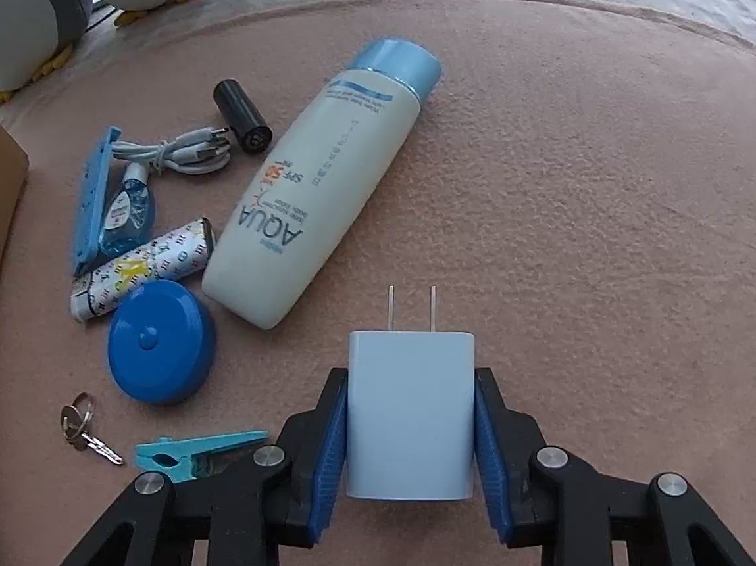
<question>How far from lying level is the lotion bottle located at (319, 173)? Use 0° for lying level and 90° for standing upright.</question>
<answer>5 degrees</answer>
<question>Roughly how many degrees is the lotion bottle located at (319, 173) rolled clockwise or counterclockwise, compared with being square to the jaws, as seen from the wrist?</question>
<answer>31 degrees CW</answer>
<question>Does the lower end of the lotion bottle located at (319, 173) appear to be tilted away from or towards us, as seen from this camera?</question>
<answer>towards</answer>
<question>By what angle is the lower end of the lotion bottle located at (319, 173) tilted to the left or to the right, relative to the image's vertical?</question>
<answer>34 degrees left</answer>
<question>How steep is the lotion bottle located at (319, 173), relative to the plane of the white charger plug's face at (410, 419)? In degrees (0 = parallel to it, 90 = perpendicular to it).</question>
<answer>1 degree</answer>
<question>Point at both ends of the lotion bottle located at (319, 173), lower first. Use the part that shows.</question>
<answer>(233, 312) and (417, 43)</answer>
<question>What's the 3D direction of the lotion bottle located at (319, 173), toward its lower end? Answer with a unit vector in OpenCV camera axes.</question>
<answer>x=-0.47, y=0.86, z=-0.23</answer>
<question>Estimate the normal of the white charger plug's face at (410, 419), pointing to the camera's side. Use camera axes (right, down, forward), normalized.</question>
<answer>x=-0.07, y=-0.32, z=-0.95</answer>
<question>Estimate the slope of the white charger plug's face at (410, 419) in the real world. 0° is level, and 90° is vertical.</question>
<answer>4 degrees</answer>
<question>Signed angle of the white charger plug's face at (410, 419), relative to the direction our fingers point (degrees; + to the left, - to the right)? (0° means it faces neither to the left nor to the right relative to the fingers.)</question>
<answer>0</answer>
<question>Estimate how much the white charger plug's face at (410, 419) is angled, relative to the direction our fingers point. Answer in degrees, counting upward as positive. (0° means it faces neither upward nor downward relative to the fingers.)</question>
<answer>34</answer>
